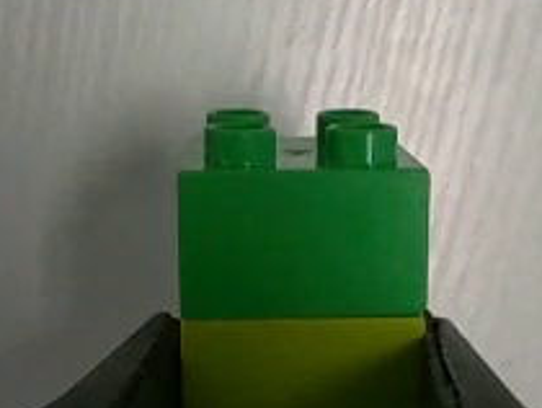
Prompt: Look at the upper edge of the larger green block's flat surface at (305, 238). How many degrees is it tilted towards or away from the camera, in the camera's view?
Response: 12° towards.

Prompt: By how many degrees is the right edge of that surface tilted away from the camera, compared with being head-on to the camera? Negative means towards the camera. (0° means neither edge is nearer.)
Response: 4

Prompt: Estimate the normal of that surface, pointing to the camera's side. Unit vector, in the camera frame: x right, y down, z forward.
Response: [0.03, 0.17, -0.98]

